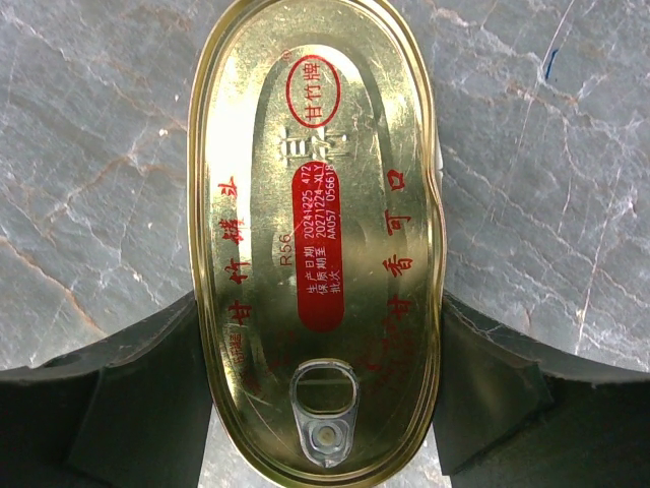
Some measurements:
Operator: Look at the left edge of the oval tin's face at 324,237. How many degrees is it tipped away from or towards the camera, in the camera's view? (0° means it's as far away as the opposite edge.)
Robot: away from the camera by 2°
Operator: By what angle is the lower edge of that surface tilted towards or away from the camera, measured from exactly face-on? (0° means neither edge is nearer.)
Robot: away from the camera by 2°
